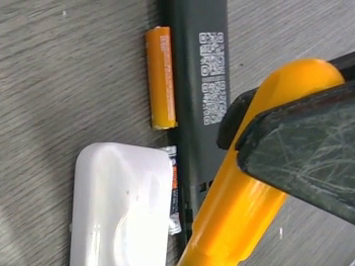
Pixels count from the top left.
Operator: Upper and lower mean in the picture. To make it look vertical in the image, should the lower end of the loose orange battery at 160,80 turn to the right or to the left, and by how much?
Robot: turn it to the left by 3 deg
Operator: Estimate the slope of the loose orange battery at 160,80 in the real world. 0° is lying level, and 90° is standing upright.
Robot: 0 deg
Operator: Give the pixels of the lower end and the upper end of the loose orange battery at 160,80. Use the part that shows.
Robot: 163,130 and 157,26
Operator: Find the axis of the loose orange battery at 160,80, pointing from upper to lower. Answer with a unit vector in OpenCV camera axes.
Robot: x=0.08, y=1.00, z=0.01
